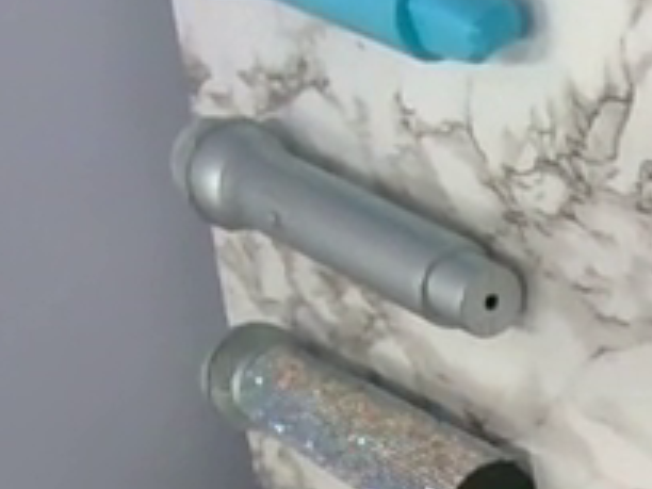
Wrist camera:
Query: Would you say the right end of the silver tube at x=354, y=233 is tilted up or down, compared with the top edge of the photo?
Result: down
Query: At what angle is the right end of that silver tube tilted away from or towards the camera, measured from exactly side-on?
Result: 59° towards
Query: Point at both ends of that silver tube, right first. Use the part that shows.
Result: x=522, y=315 and x=174, y=144
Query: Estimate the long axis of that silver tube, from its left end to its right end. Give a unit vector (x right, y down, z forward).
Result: [0.48, 0.24, -0.85]
